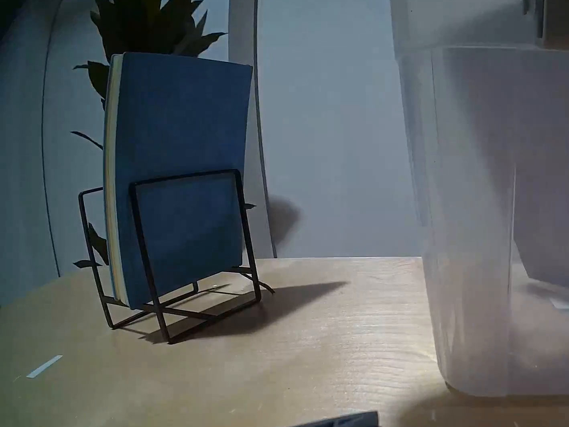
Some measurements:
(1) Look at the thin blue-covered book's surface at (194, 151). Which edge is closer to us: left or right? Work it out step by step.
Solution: Normal (right, down, forward): x=0.76, y=0.22, z=-0.61
Result: left
